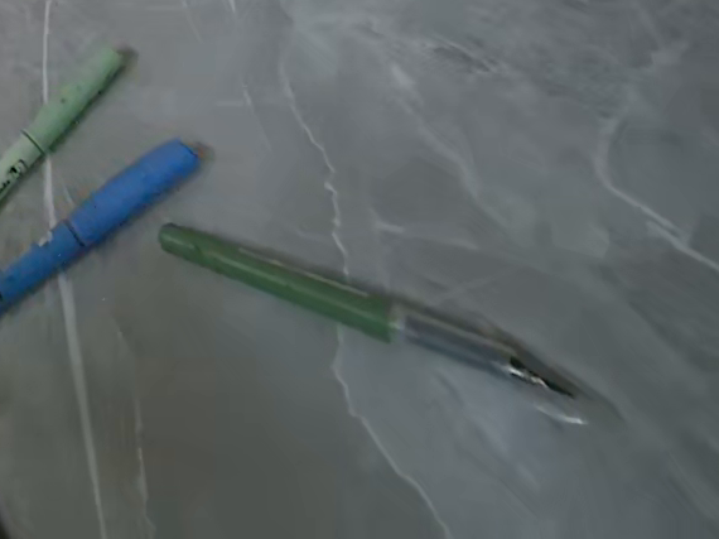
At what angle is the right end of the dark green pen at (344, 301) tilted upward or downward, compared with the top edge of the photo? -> Down by 20°
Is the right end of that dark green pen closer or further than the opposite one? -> Closer
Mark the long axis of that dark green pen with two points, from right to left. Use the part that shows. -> (577, 386) and (159, 234)
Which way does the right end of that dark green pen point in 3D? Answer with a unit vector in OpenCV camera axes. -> [0.93, 0.19, -0.31]
